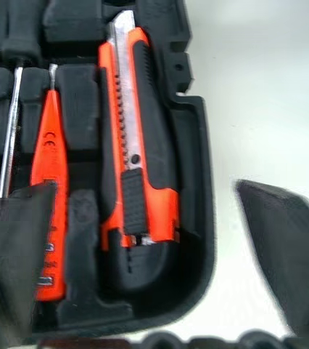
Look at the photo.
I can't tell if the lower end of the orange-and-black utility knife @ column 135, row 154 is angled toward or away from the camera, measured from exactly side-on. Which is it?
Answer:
toward the camera
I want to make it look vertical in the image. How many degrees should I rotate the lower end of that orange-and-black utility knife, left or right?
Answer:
turn it 5° left
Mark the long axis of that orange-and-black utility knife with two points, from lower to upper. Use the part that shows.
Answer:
column 147, row 290 and column 122, row 10
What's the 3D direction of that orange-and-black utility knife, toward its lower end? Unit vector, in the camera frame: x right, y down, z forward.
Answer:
x=0.10, y=0.94, z=-0.33
